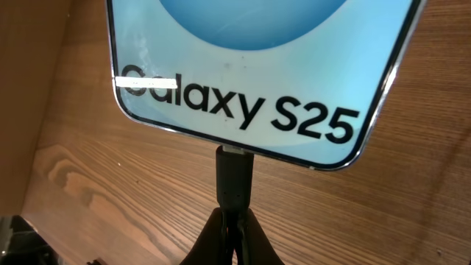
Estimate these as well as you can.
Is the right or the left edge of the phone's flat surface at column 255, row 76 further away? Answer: Left.
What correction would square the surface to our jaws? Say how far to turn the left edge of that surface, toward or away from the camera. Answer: Turn it toward the camera by 17°.
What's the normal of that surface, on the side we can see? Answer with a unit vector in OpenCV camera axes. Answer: [-0.29, 0.30, -0.91]
